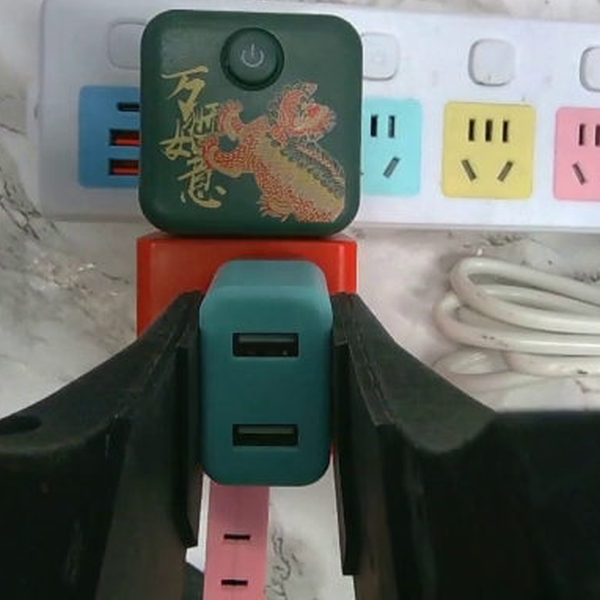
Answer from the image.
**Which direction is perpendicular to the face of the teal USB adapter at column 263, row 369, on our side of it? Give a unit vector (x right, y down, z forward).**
[0.00, 0.19, -0.98]

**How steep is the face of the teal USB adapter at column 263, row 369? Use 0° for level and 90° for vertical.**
5°

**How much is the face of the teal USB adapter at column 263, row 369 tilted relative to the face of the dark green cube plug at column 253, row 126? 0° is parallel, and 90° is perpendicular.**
6°

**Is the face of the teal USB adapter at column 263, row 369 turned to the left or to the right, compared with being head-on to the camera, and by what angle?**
Left by 4°

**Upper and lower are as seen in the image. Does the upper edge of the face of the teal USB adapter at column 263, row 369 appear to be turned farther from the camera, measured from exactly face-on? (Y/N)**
N

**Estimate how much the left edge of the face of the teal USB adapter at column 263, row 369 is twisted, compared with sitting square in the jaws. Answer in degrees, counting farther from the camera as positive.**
0

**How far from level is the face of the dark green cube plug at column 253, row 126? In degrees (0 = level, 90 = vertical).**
1°

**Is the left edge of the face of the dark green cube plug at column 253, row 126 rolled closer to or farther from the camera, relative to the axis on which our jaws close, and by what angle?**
Closer by 4°

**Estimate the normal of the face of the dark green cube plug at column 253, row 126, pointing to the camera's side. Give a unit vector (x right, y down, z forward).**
[0.08, 0.13, -0.99]

